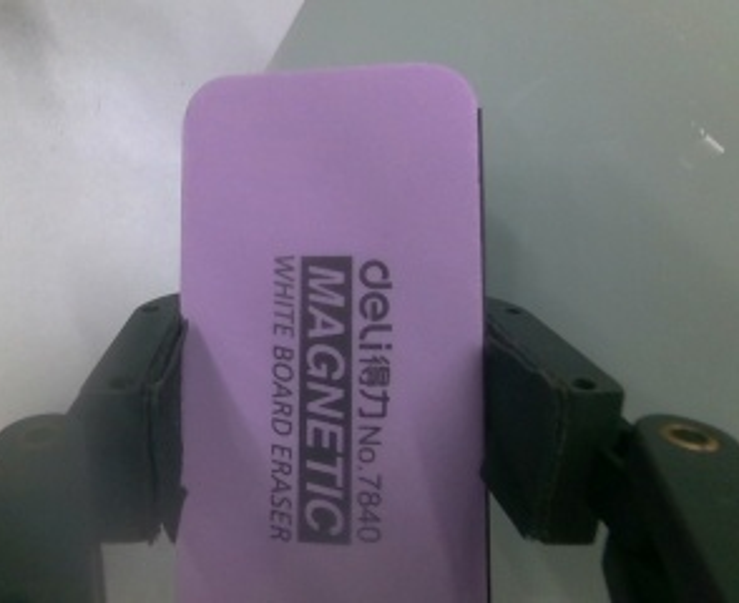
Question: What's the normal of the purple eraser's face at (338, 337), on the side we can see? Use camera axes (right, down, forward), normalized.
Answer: x=0.04, y=-0.11, z=-0.99

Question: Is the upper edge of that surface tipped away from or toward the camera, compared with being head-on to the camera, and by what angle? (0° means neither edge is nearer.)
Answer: 3 degrees away from the camera

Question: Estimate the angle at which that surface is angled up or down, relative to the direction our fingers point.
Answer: 24 degrees up

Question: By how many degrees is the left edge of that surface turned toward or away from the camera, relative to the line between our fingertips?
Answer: 8 degrees away from the camera

